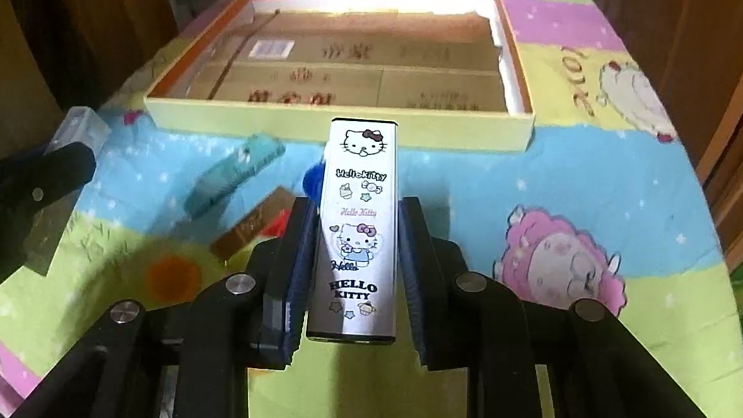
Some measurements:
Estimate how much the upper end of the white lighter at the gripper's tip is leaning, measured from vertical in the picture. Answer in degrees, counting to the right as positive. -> 4
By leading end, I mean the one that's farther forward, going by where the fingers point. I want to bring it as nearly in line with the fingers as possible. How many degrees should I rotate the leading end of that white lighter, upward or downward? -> turn it 36° down
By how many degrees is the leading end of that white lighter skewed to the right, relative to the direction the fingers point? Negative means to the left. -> 4
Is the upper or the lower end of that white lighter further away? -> upper
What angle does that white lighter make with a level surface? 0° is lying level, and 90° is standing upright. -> 11°
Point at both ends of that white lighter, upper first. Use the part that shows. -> (x=363, y=120) and (x=348, y=341)
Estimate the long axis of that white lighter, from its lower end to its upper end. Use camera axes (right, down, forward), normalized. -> x=0.04, y=-0.91, z=0.42
